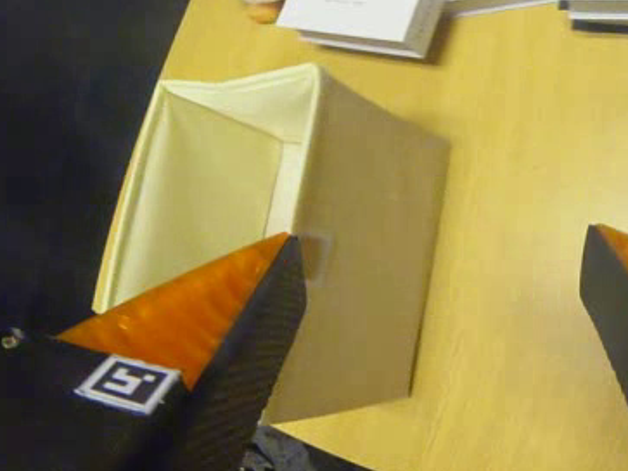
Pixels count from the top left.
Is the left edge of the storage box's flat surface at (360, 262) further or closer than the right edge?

Closer.

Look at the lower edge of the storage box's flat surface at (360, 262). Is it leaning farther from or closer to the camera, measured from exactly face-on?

Farther.

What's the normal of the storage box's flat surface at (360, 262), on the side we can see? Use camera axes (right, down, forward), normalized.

x=0.75, y=0.15, z=-0.65

